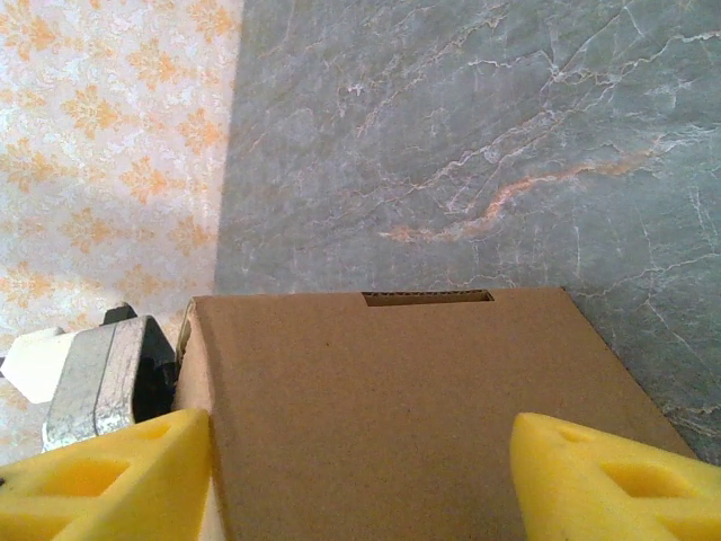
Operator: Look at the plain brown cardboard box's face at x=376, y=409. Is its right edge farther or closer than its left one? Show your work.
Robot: Normal (right, down, forward): (0.37, -0.69, -0.62)
Result: Farther
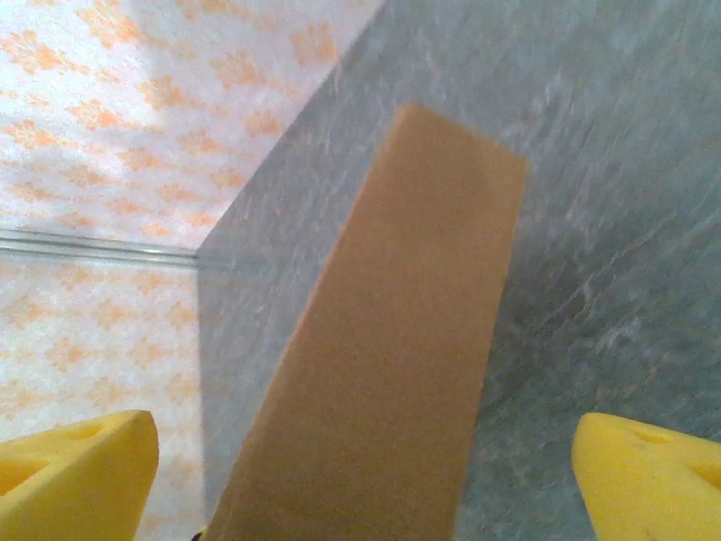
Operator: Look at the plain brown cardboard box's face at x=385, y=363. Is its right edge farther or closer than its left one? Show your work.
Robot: Normal (right, down, forward): (0.29, -0.38, -0.88)
Result: Farther
